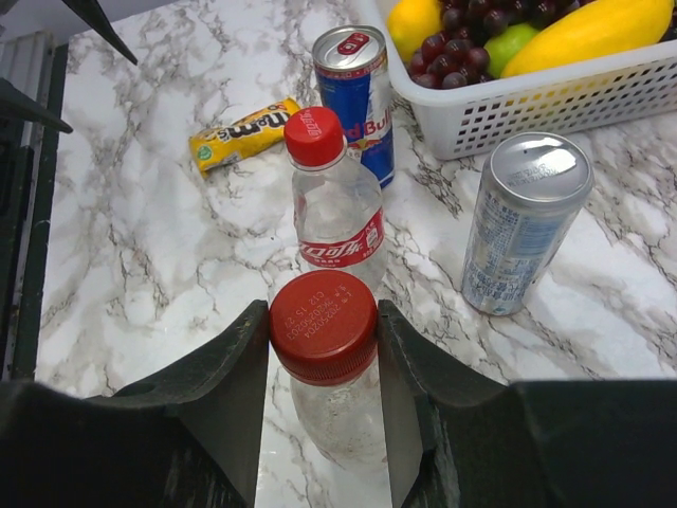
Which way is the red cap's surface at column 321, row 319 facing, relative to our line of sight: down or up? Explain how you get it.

Normal (right, down, forward): x=-0.09, y=-0.68, z=-0.73
Result: Up

